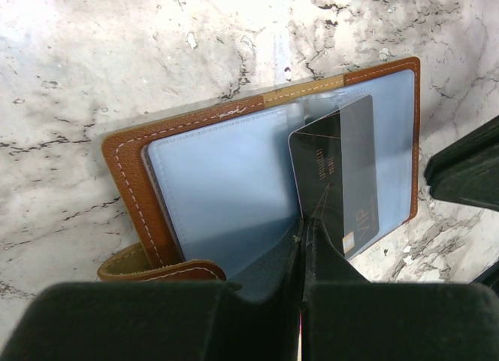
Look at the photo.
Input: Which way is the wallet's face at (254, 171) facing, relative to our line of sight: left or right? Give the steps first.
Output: Normal (right, down, forward): [0.45, 0.20, -0.87]
Result: right
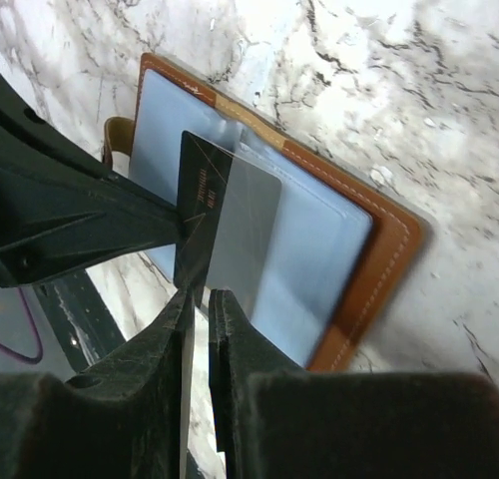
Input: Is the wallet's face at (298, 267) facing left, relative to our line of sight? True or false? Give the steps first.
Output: Normal (right, down, forward): [-0.66, 0.22, -0.72]
Result: true
